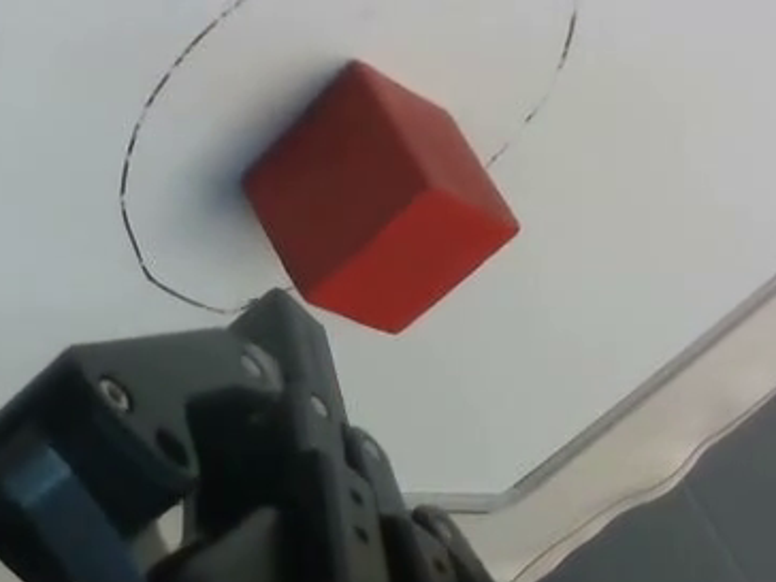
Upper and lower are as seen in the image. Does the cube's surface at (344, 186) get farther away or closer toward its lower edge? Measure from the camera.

Closer.

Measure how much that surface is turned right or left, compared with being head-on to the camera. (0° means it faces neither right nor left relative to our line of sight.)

Left by 42 degrees.

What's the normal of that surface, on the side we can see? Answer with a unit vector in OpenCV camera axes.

[-0.62, -0.19, -0.76]

